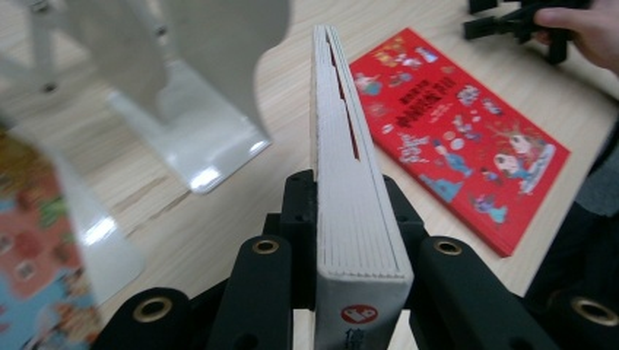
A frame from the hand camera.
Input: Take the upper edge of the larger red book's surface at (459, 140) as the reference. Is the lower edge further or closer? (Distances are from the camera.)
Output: Closer.
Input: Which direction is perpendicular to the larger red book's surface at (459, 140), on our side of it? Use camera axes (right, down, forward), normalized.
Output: (0.19, -0.46, -0.87)
